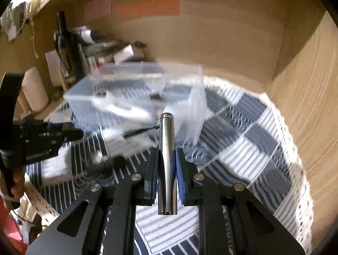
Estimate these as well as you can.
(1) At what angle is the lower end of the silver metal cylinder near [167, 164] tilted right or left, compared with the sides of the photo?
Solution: 0 degrees.
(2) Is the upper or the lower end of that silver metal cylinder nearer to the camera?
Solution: The lower end.
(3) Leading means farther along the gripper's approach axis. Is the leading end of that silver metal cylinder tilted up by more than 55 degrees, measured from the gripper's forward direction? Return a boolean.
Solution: False
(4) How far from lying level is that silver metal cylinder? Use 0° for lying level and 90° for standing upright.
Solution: 9 degrees.
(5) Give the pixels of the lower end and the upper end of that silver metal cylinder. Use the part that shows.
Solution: [167, 214] and [167, 112]
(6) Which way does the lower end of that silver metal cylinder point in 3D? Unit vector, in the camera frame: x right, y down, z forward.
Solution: [0.01, 0.83, -0.56]
